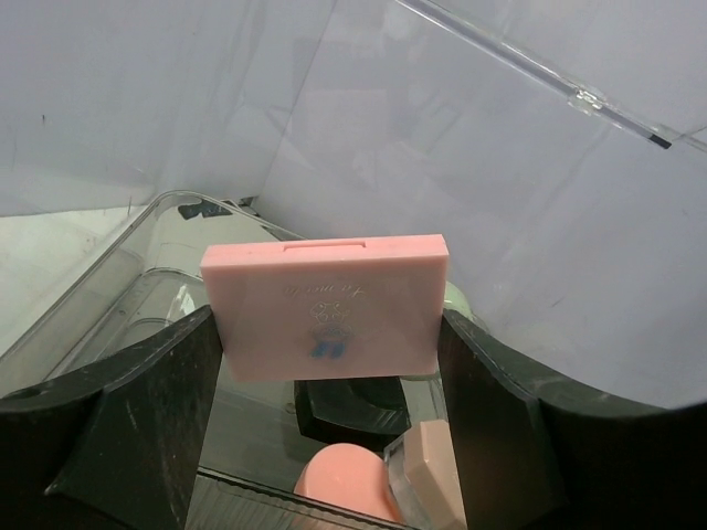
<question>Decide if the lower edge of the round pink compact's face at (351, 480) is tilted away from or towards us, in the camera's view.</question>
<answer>towards</answer>
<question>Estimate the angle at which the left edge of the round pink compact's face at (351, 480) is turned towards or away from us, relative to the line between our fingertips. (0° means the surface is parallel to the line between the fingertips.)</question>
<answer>20° towards</answer>
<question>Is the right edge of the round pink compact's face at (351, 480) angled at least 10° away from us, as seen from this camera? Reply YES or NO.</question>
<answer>YES</answer>
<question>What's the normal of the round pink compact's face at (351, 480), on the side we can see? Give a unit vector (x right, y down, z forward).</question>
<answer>(0.34, -0.81, -0.48)</answer>
